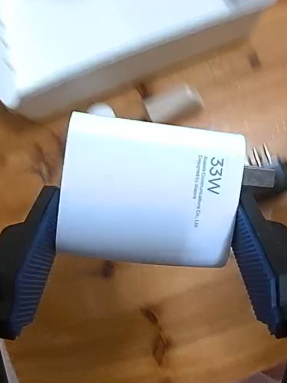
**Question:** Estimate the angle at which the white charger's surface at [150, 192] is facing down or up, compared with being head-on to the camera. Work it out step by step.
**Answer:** Normal (right, down, forward): [0.08, 0.12, -0.99]
Result: 7° down.

